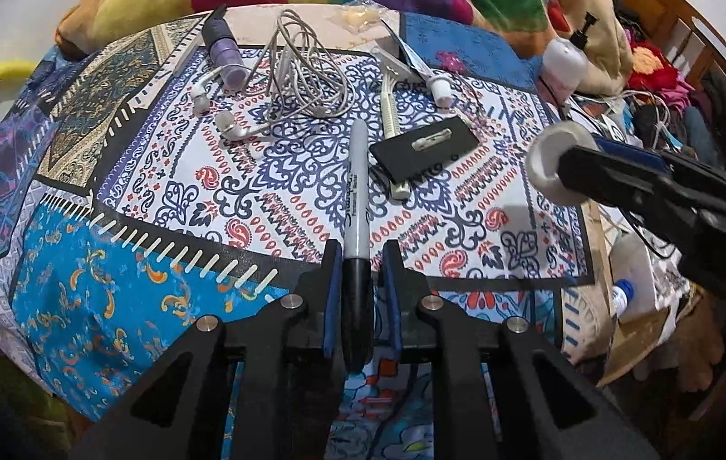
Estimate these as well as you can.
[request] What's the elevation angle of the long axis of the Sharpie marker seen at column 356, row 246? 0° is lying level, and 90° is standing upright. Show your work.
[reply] Ends: upper column 357, row 118; lower column 356, row 373
Axis, lower to upper (right, down, forward): x=0.00, y=-0.91, z=0.42
Up: x=0.09, y=-0.36, z=-0.93
Result: 4 deg.
